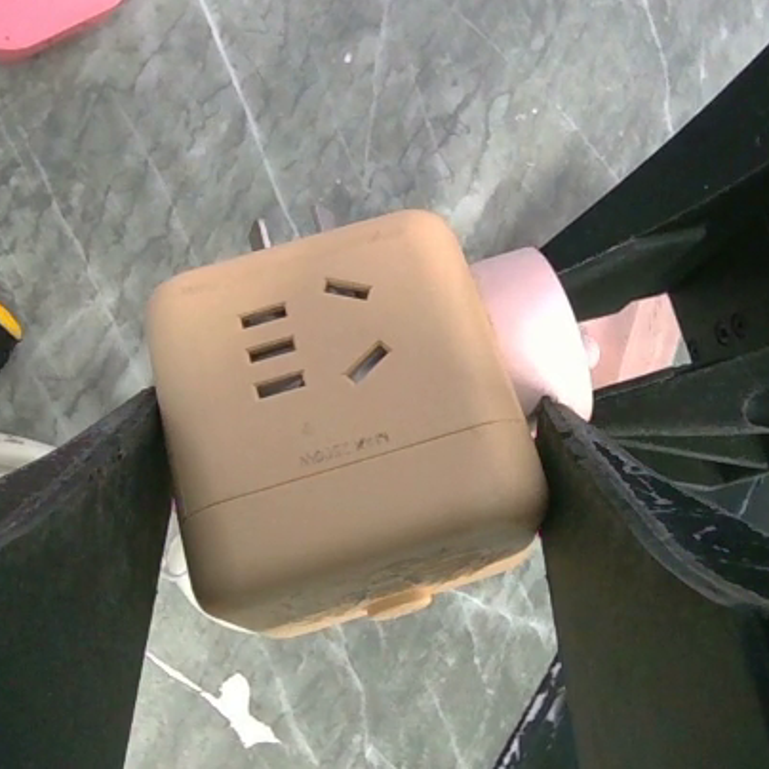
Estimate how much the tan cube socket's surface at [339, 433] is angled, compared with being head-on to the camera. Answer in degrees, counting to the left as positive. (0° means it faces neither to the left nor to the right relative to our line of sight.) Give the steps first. Normal (right, down, forward): [-0.07, -0.30, -0.95]
Result: 7
